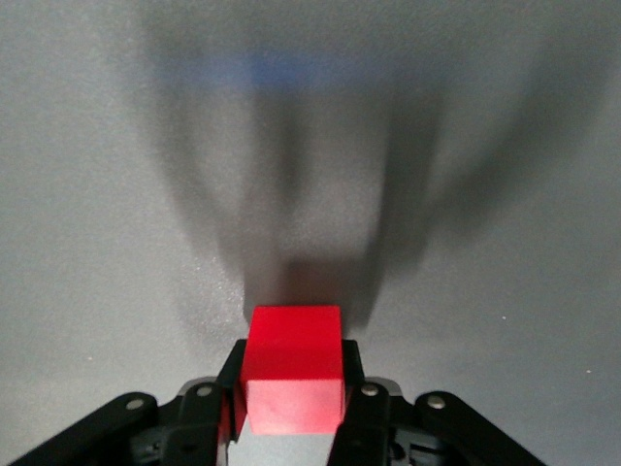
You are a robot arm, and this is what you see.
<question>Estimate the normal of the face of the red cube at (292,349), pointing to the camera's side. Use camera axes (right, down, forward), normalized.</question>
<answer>x=0.02, y=-0.86, z=-0.51</answer>
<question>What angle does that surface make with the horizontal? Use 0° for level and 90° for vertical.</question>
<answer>88°.</answer>
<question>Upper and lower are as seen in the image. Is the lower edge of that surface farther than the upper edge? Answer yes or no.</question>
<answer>No.</answer>
